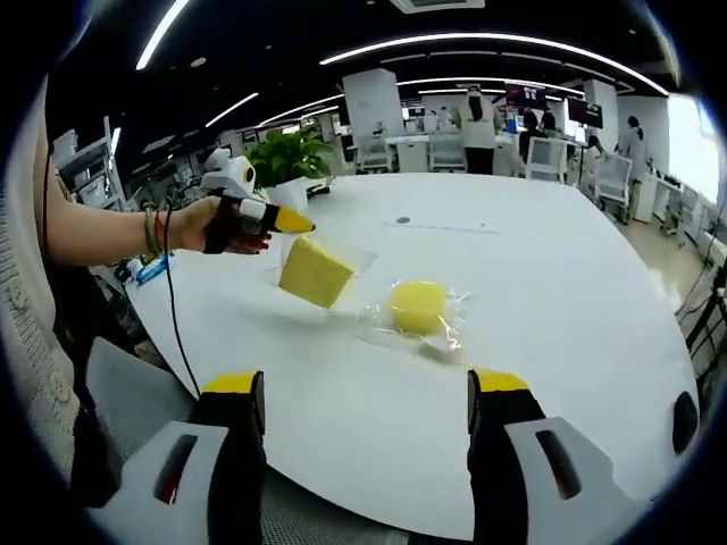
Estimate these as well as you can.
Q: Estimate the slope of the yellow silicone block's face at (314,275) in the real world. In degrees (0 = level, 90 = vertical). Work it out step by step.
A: Normal (right, down, forward): x=0.02, y=0.37, z=-0.93
Up: x=-0.17, y=-0.81, z=-0.56
Result: 77 degrees.
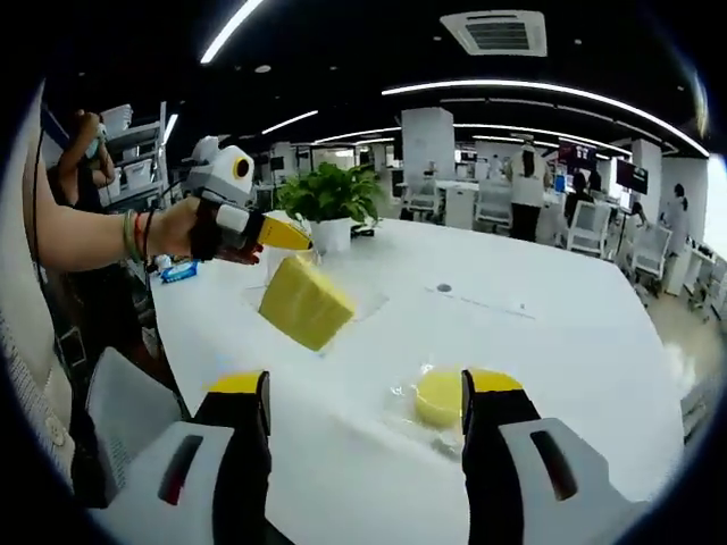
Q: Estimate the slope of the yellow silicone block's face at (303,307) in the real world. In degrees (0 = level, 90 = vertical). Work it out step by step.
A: Normal (right, down, forward): x=-0.06, y=0.17, z=-0.98
Up: x=-0.06, y=-0.90, z=-0.43
Result: 74 degrees.
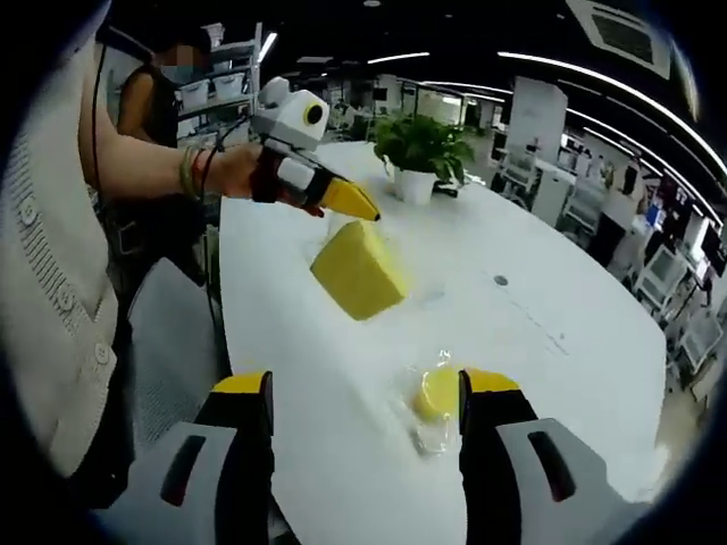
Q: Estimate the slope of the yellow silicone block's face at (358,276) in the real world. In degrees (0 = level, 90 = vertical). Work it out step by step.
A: Normal (right, down, forward): x=-0.37, y=0.35, z=-0.86
Up: x=0.04, y=-0.76, z=-0.65
Result: 74 degrees.
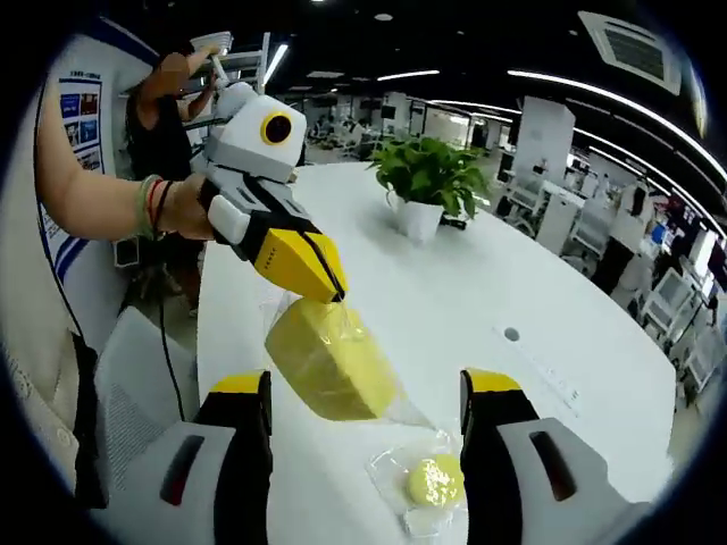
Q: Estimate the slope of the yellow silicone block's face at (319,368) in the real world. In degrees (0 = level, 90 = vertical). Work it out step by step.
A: Normal (right, down, forward): x=-0.50, y=0.20, z=-0.84
Up: x=0.05, y=-0.81, z=-0.59
Result: 72 degrees.
